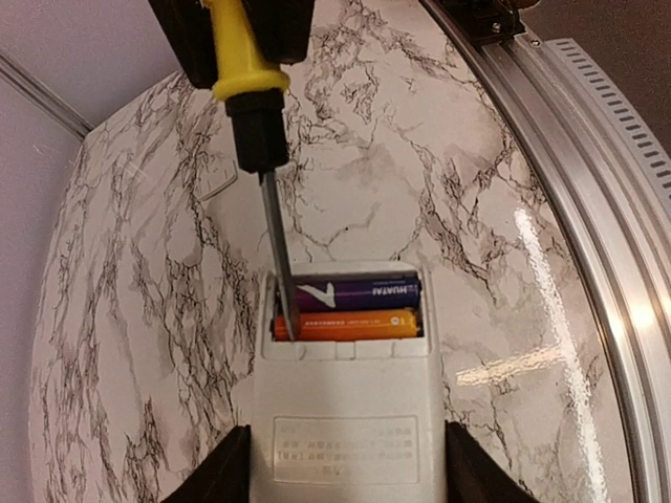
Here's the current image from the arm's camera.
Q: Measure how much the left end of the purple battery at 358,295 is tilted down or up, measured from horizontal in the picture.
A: Down by 1°
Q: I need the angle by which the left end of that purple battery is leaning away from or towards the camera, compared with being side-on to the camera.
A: Away by 3°
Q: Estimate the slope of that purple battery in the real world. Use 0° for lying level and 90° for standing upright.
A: 14°
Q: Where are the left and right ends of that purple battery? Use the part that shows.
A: 296,296 and 420,294
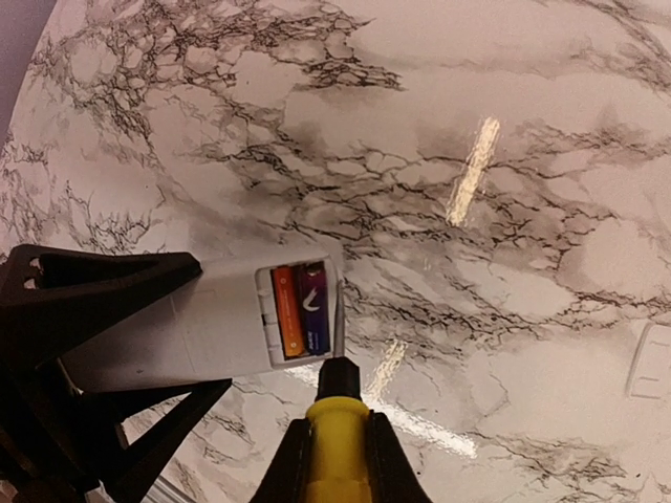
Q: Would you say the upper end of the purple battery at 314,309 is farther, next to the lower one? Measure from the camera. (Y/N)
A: N
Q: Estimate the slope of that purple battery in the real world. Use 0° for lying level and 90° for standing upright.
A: 20°
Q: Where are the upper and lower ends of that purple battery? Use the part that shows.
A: 310,263 and 318,354
